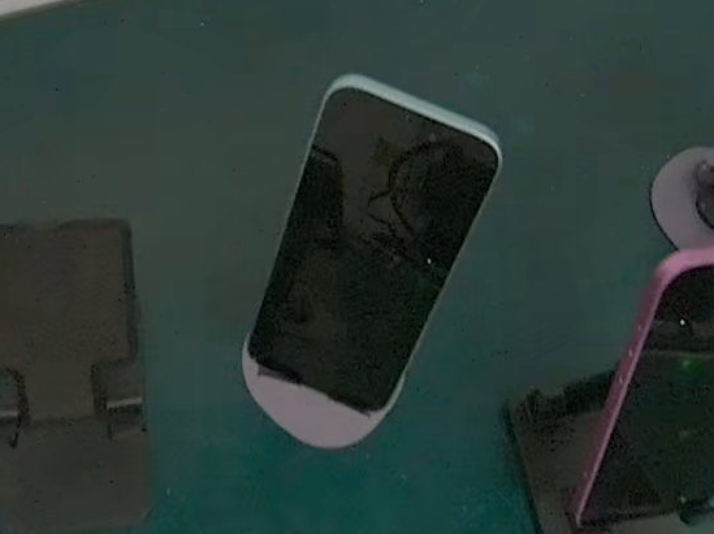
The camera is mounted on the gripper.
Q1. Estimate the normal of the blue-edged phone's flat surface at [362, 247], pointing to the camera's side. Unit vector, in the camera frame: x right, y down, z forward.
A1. x=-0.20, y=0.57, z=-0.80

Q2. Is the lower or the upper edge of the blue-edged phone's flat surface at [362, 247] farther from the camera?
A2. Lower

